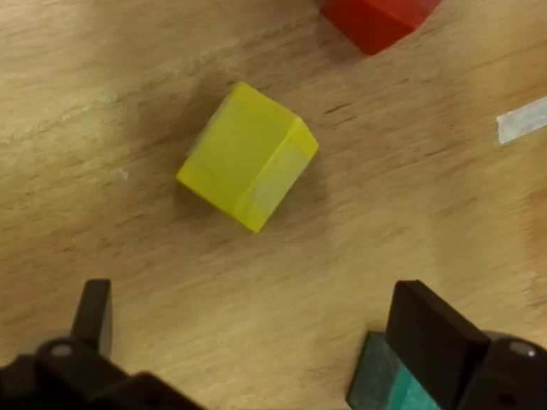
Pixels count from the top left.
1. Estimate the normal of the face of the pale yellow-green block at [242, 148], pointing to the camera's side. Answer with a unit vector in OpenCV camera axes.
(-0.08, -0.07, -0.99)
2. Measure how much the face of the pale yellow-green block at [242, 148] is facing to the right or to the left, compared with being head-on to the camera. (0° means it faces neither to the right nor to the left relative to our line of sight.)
8° to the left.
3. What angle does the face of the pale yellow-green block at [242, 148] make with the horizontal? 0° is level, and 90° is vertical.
31°.
